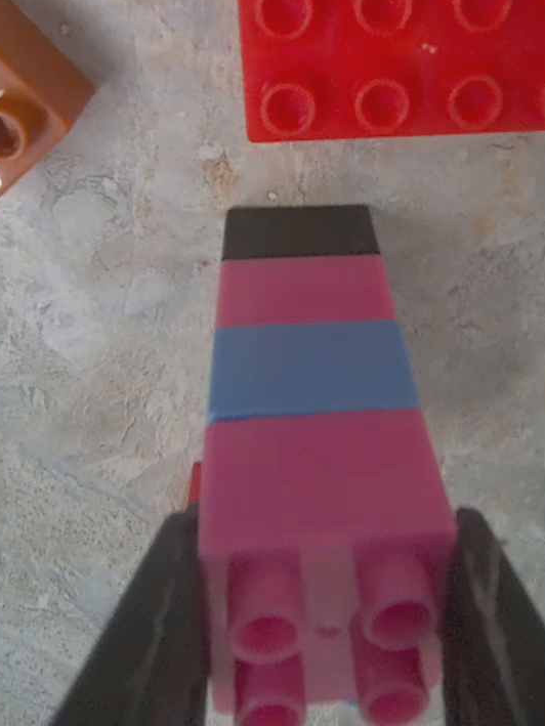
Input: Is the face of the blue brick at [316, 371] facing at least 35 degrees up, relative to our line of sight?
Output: yes
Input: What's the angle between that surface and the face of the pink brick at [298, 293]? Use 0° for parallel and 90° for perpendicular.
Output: 2 degrees
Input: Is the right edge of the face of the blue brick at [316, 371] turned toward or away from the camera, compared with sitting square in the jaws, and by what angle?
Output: toward by 1 degree
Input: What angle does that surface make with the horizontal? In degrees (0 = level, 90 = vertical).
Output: 89 degrees
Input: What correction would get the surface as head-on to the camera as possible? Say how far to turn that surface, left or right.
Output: turn it right by 1 degree
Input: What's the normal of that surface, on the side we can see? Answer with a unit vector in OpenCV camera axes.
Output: x=-0.04, y=-0.76, z=-0.65
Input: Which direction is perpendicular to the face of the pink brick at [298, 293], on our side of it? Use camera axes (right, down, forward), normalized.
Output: x=-0.03, y=-0.74, z=-0.67
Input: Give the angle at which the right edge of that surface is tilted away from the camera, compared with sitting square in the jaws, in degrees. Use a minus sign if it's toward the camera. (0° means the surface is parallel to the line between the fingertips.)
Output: 0
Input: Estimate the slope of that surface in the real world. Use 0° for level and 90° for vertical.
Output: 89 degrees
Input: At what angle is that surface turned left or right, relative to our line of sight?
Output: left by 1 degree
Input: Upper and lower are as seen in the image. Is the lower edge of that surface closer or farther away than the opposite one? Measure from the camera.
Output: closer
